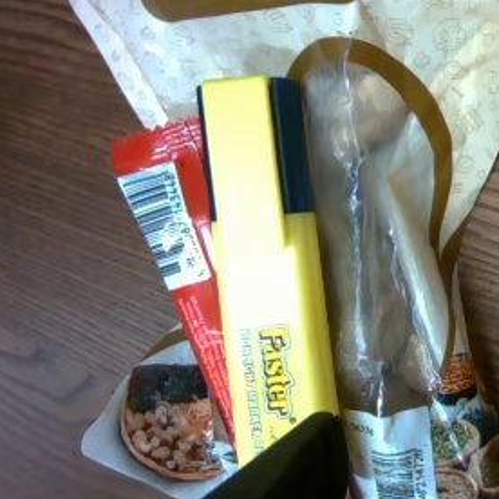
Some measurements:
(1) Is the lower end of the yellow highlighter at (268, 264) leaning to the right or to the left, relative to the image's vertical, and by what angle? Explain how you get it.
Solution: Ends: lower (294, 452); upper (243, 76)
Result: Right by 8°.
